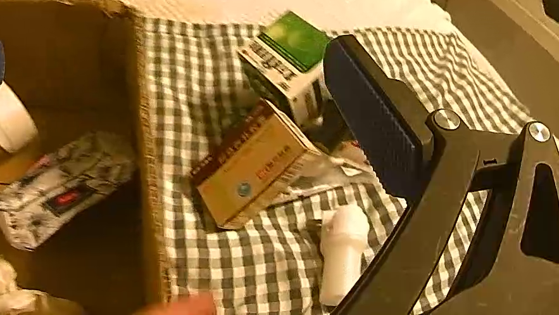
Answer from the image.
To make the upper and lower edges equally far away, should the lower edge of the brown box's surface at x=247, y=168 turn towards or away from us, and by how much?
Turn it 14 degrees away from us.
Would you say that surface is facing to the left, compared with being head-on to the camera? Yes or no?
Yes.
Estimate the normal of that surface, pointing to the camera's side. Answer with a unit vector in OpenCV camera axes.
x=-0.53, y=-0.20, z=-0.82
